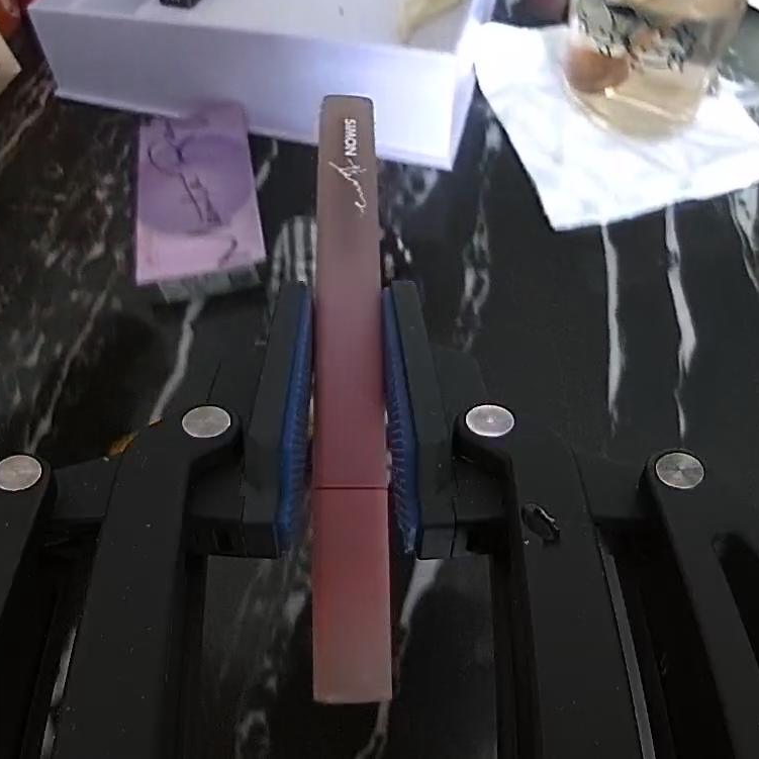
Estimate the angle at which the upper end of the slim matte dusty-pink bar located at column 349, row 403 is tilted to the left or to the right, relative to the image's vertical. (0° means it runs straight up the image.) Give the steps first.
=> Ends: upper column 346, row 95; lower column 352, row 704
Result: 1 degree left
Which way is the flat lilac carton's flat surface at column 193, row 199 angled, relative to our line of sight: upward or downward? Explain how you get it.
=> Normal (right, down, forward): [-0.04, -0.39, -0.92]
Result: up
